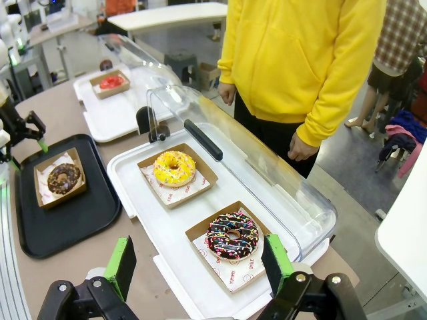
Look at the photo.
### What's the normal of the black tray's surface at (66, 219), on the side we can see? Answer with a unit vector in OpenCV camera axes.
[0.03, -0.69, -0.72]

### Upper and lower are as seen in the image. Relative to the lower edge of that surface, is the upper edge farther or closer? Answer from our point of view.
farther

